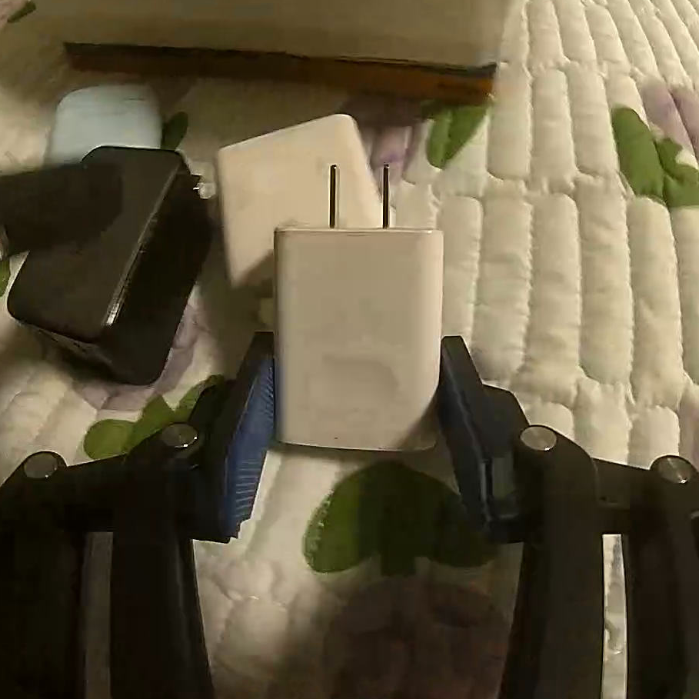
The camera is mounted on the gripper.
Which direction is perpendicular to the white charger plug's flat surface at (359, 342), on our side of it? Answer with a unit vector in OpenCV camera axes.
[-0.15, 0.18, -0.97]
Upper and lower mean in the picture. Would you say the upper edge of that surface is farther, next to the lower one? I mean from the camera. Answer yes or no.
no
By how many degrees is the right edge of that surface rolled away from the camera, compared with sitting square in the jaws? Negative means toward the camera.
-8
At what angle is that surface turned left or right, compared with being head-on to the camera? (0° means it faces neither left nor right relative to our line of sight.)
8° left
